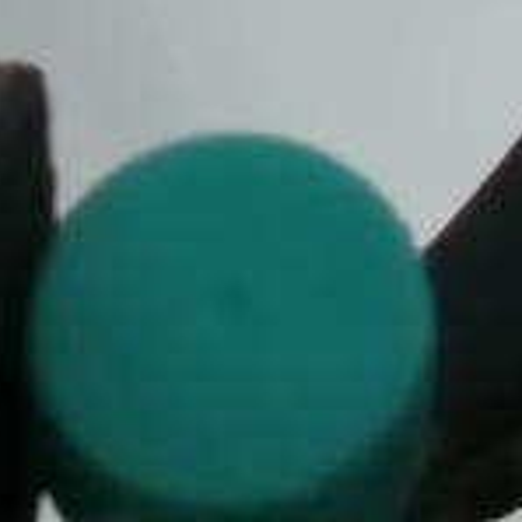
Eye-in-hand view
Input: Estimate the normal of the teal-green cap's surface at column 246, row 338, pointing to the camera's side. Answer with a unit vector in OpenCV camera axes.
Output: x=0.00, y=-0.49, z=-0.87
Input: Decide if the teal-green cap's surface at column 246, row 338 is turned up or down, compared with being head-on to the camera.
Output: Up
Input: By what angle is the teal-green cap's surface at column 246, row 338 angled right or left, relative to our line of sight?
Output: 1° left
